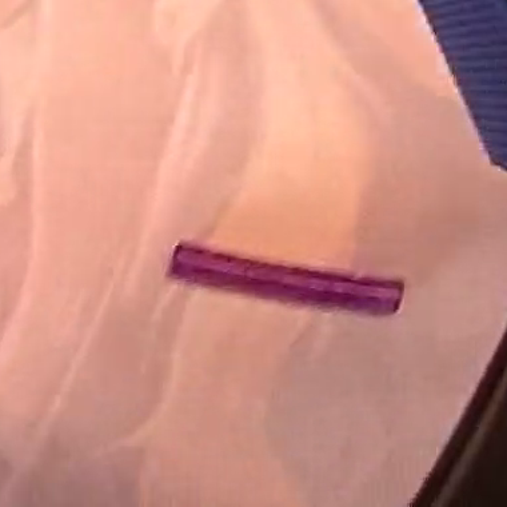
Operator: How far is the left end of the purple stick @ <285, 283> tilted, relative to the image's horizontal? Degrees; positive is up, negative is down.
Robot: 10
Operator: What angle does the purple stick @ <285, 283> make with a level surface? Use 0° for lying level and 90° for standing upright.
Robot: 1 deg.
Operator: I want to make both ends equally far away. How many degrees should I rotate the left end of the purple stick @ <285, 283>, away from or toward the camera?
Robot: Turn it away from the camera by 6 deg.
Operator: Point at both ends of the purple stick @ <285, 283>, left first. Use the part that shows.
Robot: <170, 258> and <401, 300>
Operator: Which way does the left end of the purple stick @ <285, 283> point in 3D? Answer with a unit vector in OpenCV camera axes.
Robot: [-0.97, -0.25, -0.07]
